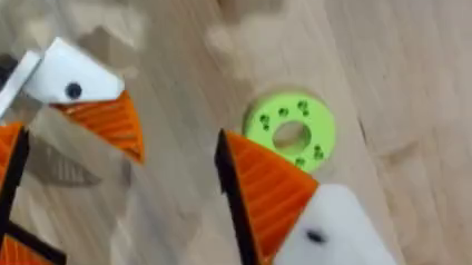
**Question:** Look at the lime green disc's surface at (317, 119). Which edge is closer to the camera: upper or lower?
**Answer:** The upper edge.

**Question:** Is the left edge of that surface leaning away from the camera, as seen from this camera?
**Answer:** No.

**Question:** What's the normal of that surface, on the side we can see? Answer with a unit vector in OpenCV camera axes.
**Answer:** (0.19, 0.30, -0.93)

